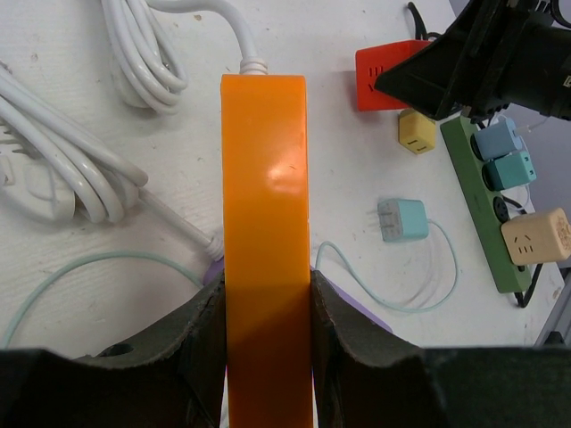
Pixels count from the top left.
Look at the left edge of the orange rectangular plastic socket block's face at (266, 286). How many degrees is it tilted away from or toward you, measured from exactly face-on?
Toward by 2 deg
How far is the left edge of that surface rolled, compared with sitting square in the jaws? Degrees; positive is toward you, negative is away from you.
5
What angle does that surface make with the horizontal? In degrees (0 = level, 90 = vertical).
34 deg
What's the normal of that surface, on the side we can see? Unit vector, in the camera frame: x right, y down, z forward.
[0.08, 0.00, -1.00]
